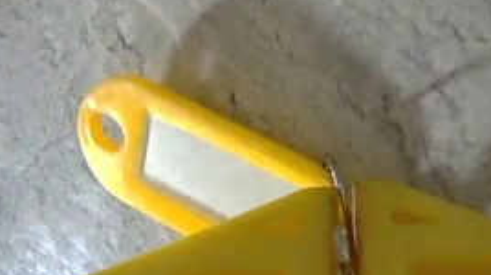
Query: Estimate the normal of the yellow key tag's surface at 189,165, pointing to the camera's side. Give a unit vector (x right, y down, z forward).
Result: [-0.53, 0.22, -0.82]
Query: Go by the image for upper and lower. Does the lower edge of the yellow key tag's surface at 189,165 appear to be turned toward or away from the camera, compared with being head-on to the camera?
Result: Away.
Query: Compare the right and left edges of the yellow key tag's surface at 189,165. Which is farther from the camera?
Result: Left.
